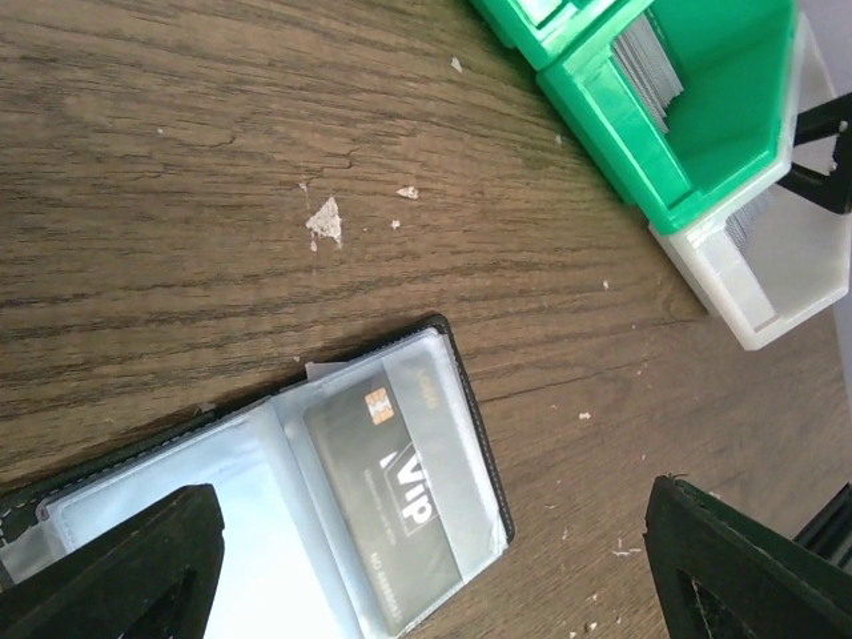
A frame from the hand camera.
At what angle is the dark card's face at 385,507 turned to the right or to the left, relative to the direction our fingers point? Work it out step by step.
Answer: Normal (right, down, forward): (0.56, -0.07, -0.83)
Fingers: (0.01, -0.41, 0.91)
Result: To the right by 39°.
